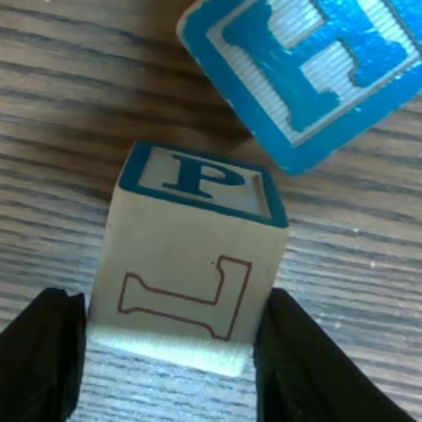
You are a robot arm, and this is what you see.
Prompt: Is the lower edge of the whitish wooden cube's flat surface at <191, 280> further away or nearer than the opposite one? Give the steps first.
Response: Normal (right, down, forward): x=0.04, y=0.33, z=-0.94
Result: further away

